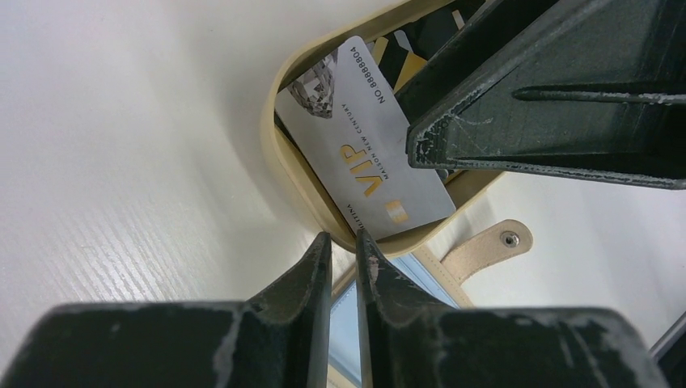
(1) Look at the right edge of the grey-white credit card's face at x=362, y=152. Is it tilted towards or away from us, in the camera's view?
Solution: Towards us
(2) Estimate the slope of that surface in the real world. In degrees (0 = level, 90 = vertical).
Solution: 50 degrees
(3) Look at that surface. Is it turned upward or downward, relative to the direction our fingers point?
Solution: Upward
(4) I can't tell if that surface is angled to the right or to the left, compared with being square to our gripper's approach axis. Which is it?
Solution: To the left
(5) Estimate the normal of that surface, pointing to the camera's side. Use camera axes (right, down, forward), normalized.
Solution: x=-0.42, y=0.36, z=-0.83
